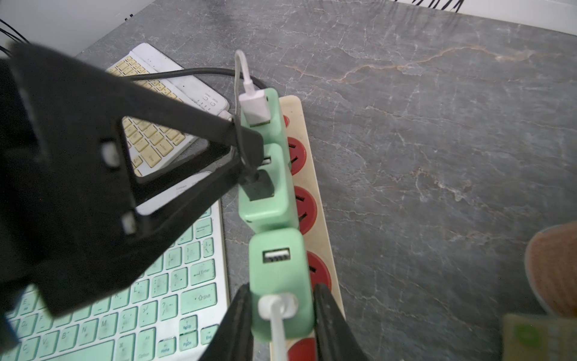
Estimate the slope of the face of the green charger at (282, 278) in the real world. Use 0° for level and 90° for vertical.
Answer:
4°.
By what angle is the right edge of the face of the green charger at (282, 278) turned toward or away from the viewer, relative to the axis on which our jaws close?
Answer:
6° toward.
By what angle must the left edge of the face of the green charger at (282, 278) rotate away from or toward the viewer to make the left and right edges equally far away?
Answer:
Turn it 6° toward the viewer.
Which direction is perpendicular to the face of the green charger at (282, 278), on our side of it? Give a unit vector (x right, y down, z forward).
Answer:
x=-0.07, y=-0.47, z=-0.88
